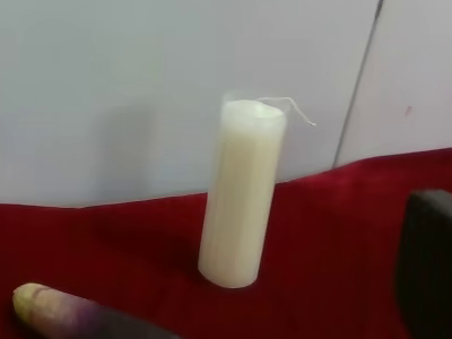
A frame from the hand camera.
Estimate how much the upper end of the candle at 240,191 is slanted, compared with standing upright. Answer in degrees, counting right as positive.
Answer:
-2
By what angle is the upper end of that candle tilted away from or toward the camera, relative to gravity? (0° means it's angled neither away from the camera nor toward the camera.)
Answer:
3 degrees away
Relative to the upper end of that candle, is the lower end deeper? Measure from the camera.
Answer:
yep
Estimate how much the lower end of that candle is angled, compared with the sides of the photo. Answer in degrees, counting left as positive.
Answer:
11
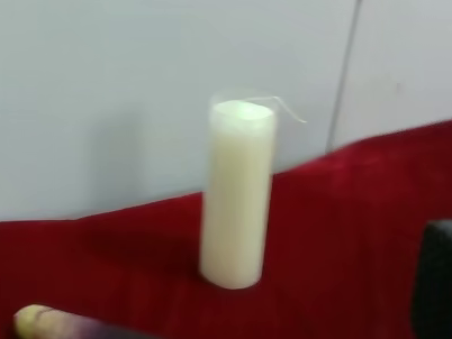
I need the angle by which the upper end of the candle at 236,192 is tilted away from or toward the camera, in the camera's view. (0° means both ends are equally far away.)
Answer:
35 degrees toward
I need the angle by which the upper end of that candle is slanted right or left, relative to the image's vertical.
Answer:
6 degrees right
